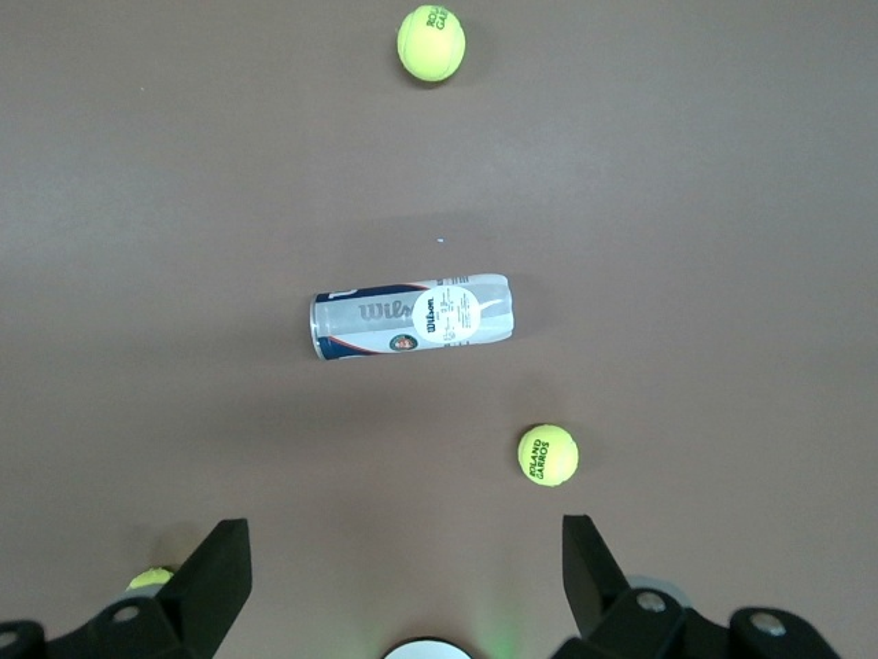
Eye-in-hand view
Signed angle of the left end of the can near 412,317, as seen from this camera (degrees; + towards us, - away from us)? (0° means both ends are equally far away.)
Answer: -3
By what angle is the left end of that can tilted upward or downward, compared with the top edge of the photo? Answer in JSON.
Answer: {"direction": "down", "degrees": 7}
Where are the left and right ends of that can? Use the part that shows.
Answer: 311,329 and 512,306
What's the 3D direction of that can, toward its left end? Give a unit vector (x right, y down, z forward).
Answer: [-0.99, 0.12, 0.00]
